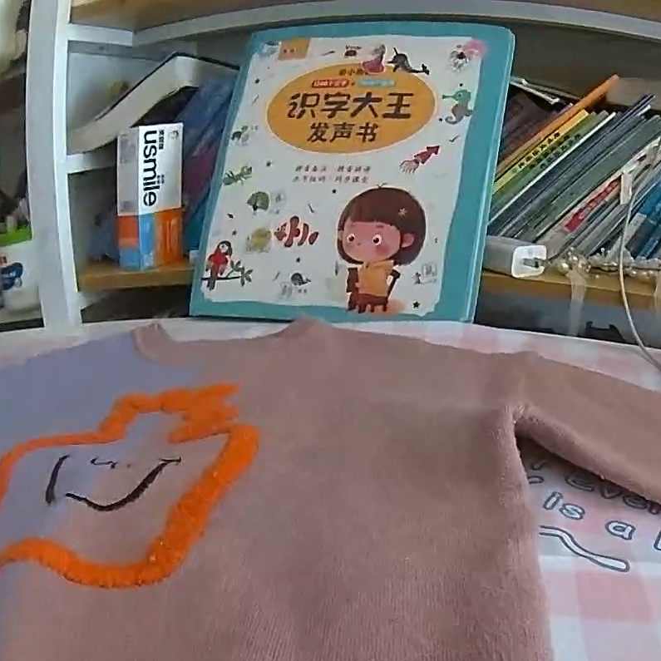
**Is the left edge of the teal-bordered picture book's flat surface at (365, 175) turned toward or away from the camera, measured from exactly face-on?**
away from the camera

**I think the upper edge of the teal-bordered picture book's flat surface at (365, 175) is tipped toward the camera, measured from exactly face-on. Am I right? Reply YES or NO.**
NO

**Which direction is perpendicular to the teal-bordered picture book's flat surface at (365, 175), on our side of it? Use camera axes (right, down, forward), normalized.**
[-0.32, -0.08, -0.94]

